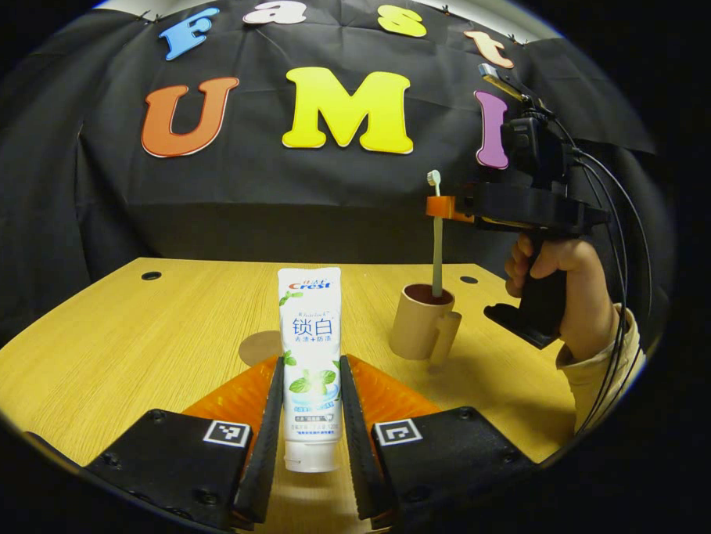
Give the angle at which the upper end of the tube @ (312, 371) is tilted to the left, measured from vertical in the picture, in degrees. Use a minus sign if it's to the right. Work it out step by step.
Ends: upper (312, 267); lower (312, 472)
Result: 0
